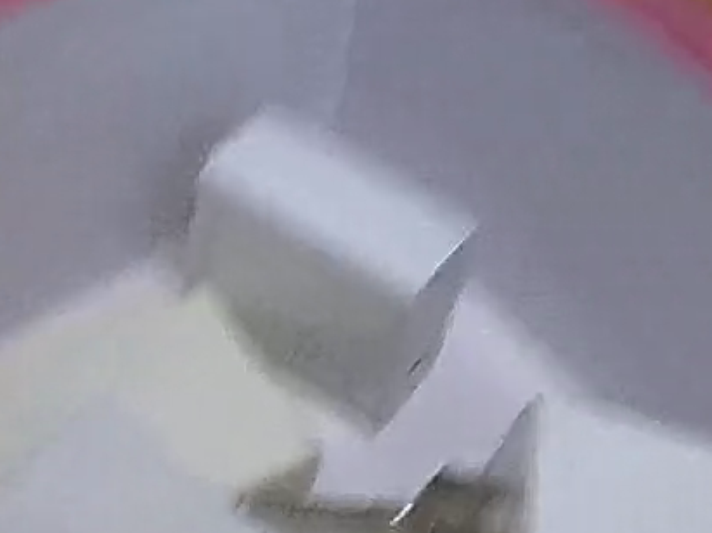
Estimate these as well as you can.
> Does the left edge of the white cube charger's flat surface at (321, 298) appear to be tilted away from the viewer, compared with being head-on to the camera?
yep
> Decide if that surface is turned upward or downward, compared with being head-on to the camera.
down
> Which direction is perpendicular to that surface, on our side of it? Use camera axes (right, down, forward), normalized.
[-0.52, 0.50, -0.69]
